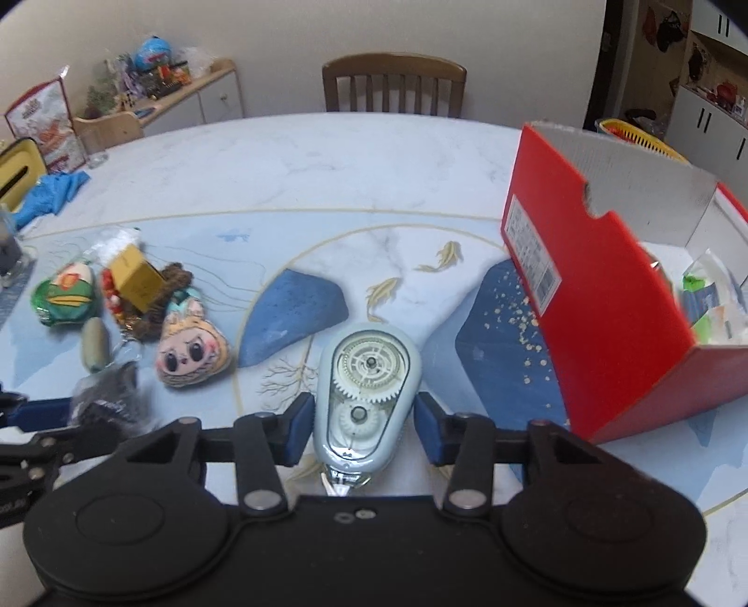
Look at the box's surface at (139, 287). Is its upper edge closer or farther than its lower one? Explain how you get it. Normal (right, down, forward): x=0.64, y=0.37, z=-0.68
Result: Closer
